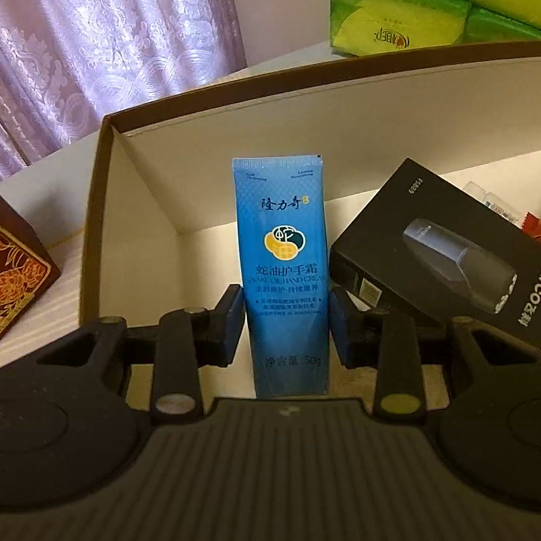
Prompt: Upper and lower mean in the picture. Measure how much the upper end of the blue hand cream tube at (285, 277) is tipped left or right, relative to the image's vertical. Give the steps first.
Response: Ends: upper (278, 156); lower (293, 397)
Result: 4 degrees left

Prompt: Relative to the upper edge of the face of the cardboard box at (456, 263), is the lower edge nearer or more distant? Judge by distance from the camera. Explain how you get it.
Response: Normal (right, down, forward): [-0.16, -0.37, -0.91]
Result: nearer

